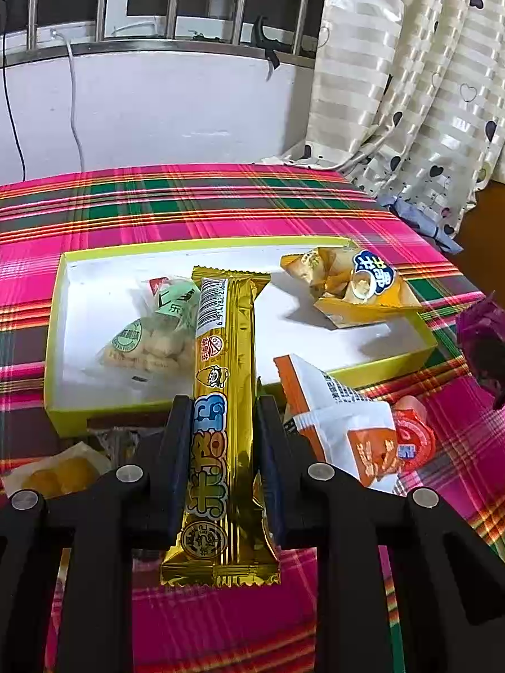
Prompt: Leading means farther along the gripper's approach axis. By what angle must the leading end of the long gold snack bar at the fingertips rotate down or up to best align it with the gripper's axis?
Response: turn it 40 deg down

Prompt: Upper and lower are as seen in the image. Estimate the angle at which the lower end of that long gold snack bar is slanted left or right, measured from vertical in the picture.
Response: 1 deg left

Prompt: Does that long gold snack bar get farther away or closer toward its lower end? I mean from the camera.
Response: closer

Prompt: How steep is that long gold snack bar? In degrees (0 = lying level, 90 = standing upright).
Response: 12 deg

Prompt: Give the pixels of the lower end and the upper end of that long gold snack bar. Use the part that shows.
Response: (218, 589) and (226, 266)

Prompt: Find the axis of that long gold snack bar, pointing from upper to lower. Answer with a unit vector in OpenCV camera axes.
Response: x=0.02, y=0.85, z=-0.52

